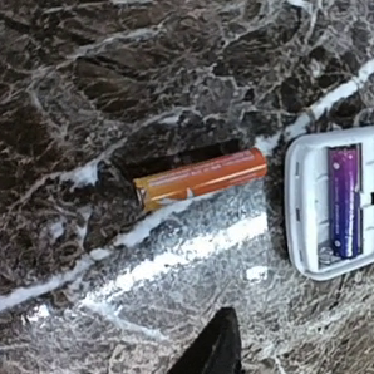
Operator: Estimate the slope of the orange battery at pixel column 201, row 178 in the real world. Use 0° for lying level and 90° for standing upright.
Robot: 2 degrees
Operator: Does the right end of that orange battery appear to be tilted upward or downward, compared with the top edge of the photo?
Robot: upward
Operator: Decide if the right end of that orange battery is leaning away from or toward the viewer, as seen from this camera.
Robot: away from the viewer
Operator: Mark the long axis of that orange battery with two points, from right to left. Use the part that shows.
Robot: column 267, row 160 and column 136, row 195
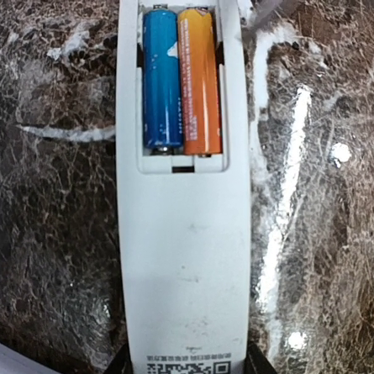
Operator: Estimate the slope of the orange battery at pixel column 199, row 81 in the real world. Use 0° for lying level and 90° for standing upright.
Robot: 3 degrees
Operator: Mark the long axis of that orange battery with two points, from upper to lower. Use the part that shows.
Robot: column 193, row 8 and column 204, row 155
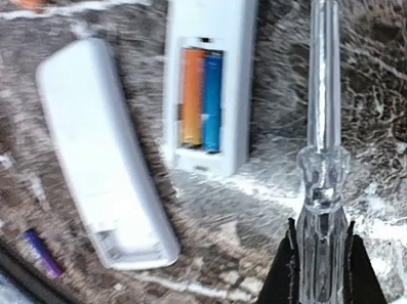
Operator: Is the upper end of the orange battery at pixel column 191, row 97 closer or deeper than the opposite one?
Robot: closer
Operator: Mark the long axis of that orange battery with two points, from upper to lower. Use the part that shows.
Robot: column 194, row 48 and column 191, row 145
